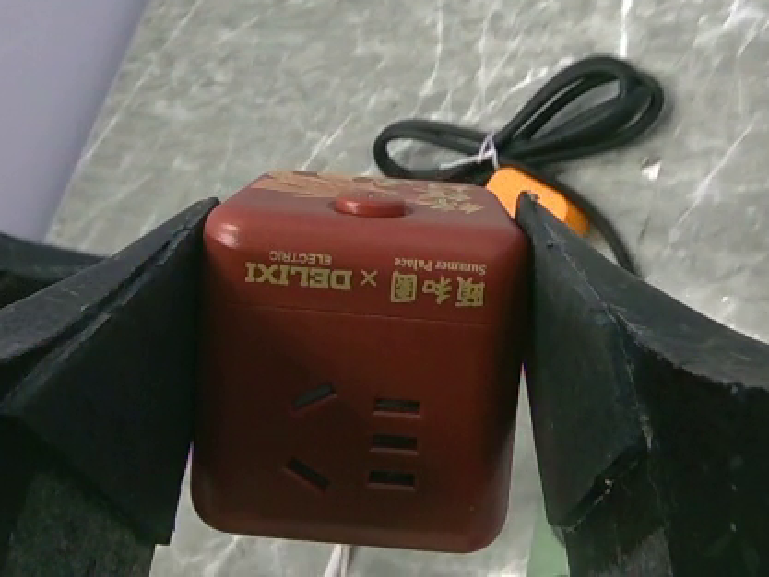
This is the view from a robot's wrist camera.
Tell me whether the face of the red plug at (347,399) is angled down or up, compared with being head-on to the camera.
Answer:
Down
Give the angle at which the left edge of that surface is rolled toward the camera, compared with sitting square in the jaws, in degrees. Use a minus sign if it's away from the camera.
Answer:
-1
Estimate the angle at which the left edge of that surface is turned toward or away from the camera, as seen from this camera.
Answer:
5° away
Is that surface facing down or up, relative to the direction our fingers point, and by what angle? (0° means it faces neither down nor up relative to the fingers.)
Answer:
45° up
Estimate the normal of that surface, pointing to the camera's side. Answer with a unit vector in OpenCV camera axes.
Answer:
[-0.03, 0.29, -0.96]
